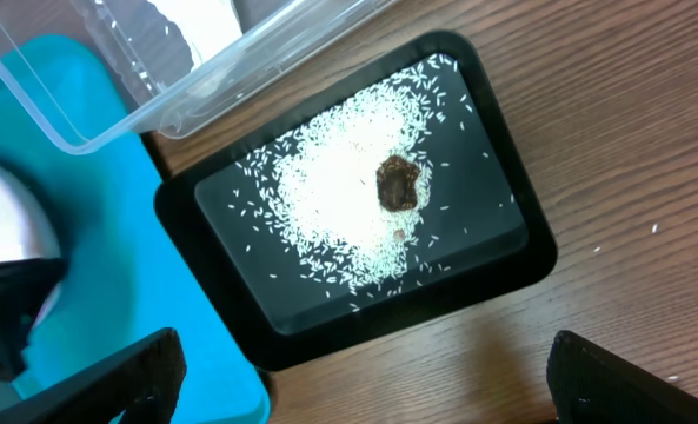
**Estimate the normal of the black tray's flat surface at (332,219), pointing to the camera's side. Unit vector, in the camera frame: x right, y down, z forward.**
x=-0.21, y=0.28, z=-0.94

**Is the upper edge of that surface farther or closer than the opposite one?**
Closer

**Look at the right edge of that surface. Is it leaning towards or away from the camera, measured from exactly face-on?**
Towards

